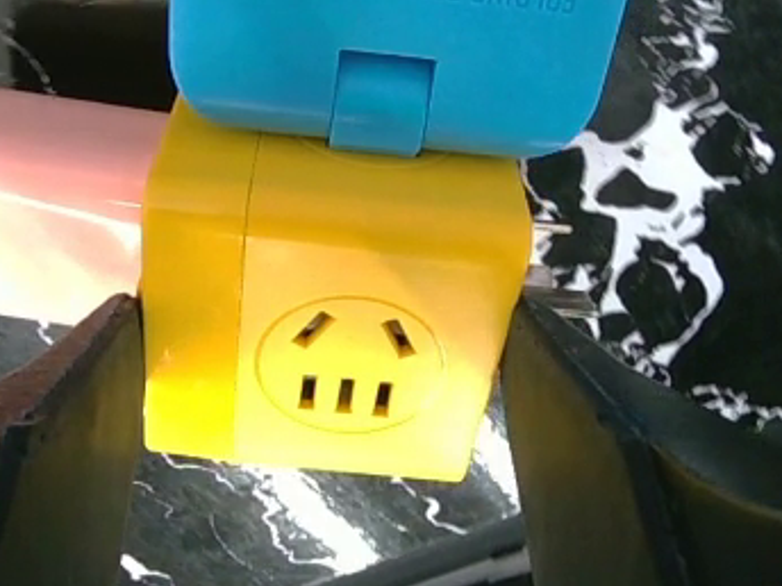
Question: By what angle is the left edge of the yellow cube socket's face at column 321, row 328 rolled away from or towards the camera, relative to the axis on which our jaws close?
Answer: away from the camera by 4°

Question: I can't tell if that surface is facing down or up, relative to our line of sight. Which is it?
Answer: down

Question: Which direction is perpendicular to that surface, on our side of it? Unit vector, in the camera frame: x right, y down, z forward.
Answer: [-0.02, 0.57, -0.82]

